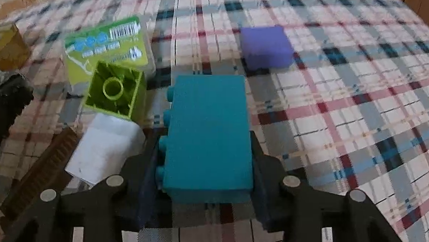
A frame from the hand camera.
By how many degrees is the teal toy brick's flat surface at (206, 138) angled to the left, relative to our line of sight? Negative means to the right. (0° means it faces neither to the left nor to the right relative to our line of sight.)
2
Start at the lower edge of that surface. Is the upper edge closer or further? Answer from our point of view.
further
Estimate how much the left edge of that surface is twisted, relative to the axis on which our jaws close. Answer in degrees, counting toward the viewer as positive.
-3
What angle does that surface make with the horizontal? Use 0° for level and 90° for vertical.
4 deg
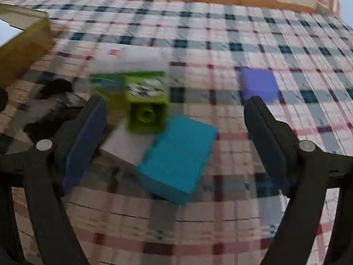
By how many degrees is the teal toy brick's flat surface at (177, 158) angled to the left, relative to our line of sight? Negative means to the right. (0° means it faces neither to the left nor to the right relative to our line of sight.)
-3
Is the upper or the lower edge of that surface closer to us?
lower
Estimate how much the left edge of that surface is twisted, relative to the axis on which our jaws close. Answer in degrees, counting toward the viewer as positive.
2
